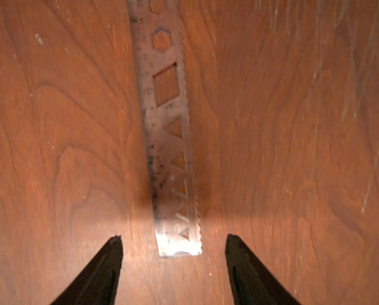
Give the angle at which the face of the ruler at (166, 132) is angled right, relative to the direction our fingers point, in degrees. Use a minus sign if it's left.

2

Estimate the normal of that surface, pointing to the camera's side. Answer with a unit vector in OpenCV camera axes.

x=0.10, y=0.11, z=-0.99

